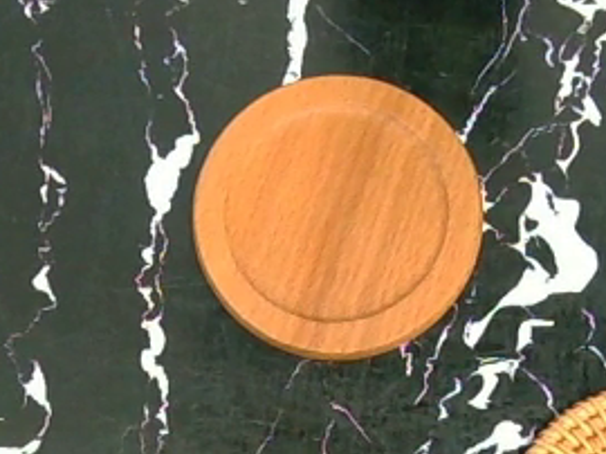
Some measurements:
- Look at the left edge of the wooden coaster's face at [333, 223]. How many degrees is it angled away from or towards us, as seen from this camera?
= 1 deg away from us
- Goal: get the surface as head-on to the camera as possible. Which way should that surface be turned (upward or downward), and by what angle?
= turn it 20 deg downward
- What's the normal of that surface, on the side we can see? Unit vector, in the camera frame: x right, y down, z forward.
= (-0.05, -0.34, -0.94)
